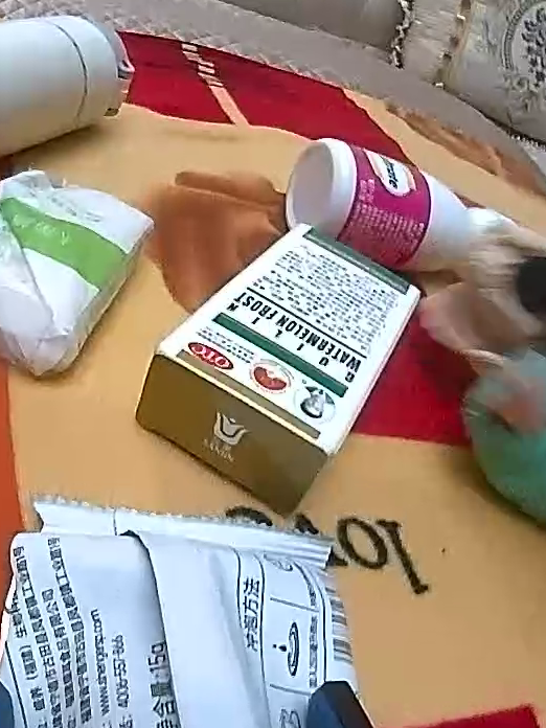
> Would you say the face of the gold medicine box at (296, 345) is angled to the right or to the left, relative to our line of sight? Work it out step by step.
Normal (right, down, forward): [0.35, -0.71, -0.61]
Result: Right
